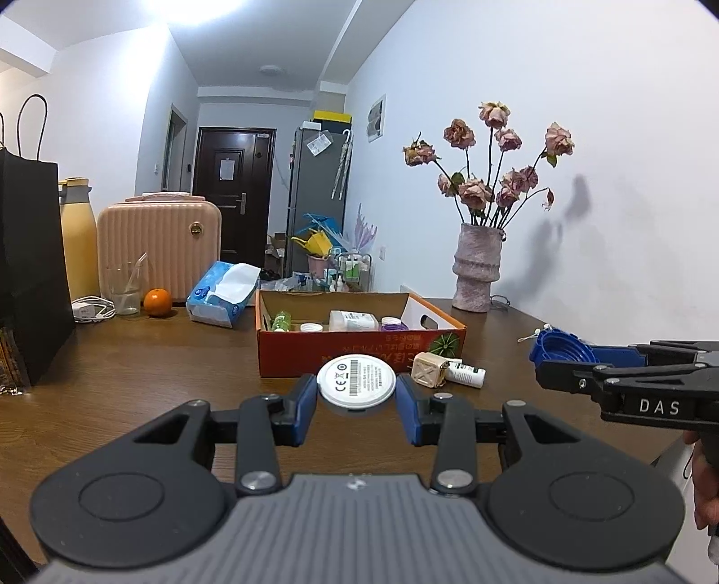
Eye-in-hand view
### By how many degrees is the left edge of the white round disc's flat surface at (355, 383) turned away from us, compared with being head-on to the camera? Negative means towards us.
-1

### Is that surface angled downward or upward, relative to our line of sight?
Upward

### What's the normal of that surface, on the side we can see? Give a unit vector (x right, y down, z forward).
(0.02, -0.87, -0.50)

